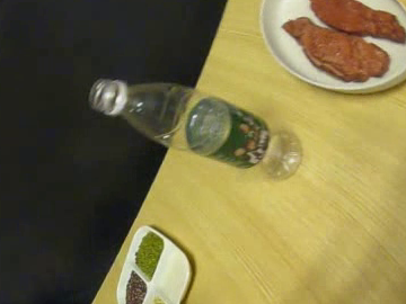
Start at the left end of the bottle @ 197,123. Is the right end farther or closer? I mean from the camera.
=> farther
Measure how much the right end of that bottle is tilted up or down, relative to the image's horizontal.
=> down by 18 degrees
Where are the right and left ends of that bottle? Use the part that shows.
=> 299,163 and 89,94
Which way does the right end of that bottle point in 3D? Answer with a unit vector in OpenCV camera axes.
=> x=0.79, y=0.23, z=0.57
